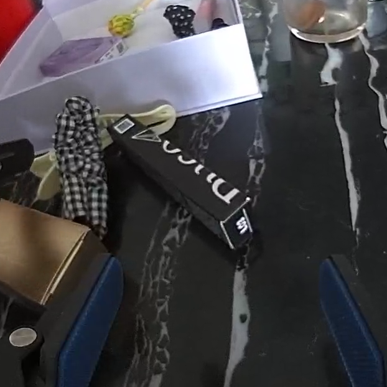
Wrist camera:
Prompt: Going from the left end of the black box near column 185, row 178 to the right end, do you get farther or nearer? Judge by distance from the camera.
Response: nearer

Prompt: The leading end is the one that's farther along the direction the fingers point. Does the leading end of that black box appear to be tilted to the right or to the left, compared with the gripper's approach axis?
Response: left

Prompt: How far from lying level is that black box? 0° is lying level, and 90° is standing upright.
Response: 2°

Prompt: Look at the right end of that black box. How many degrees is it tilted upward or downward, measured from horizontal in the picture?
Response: down by 39°

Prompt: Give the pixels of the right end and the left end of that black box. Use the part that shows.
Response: column 256, row 236 and column 114, row 120

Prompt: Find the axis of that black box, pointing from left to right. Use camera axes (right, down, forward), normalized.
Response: x=0.60, y=0.50, z=-0.62

